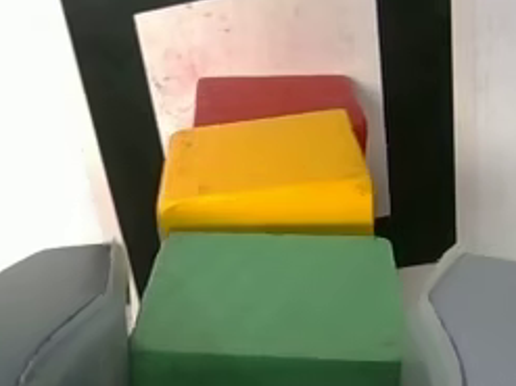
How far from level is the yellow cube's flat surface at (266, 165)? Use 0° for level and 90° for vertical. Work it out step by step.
Normal (right, down, forward): (-0.07, -0.88, -0.46)
Up: (0.04, 0.41, -0.91)
Result: 86 degrees
